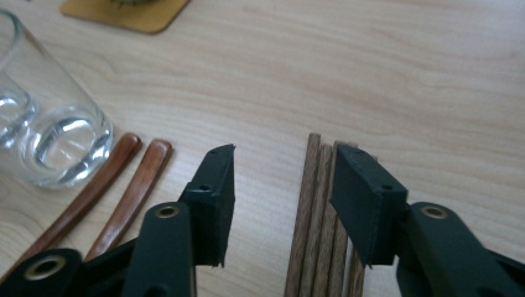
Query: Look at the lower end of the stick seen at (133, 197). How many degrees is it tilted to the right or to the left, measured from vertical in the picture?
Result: to the left by 31 degrees
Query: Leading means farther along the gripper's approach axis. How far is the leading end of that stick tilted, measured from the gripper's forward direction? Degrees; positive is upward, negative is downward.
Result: 45
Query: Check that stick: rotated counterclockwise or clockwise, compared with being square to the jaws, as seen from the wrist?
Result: clockwise
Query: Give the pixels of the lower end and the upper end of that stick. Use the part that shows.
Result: (94, 263) and (167, 141)
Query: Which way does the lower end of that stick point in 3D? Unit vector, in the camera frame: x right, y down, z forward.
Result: x=-0.34, y=0.84, z=-0.43
